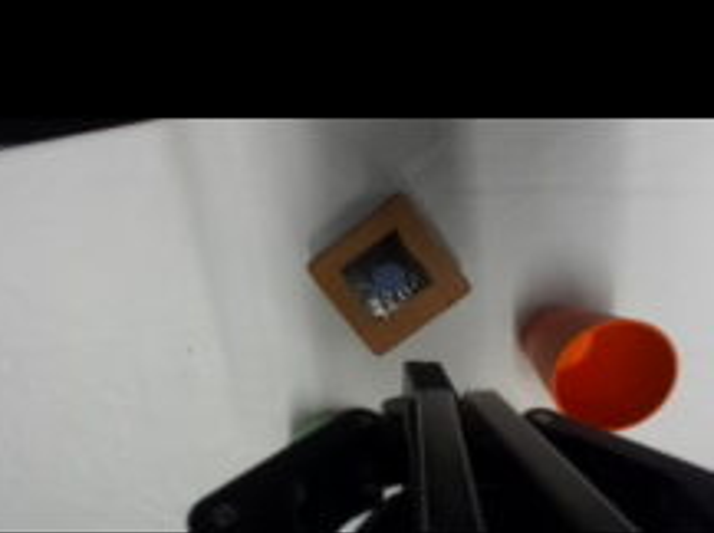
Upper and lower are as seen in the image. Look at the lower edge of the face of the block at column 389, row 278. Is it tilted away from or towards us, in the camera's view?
away
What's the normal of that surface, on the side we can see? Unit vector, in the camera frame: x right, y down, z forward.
[0.02, 0.16, -0.99]
